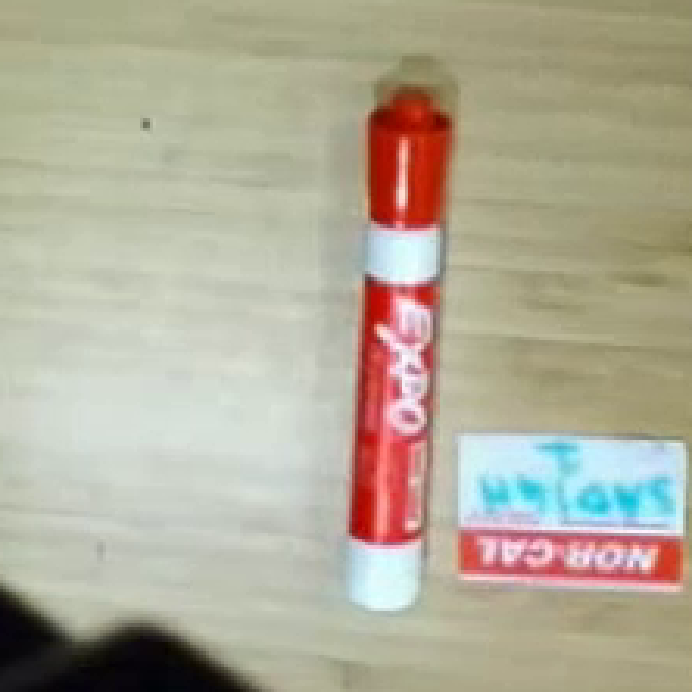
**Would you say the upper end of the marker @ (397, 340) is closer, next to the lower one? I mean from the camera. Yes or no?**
Yes

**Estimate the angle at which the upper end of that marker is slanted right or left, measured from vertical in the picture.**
Right by 3 deg

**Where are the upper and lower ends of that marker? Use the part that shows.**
(413, 75) and (382, 612)

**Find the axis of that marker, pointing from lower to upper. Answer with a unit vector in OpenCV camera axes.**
[0.05, -0.92, -0.39]

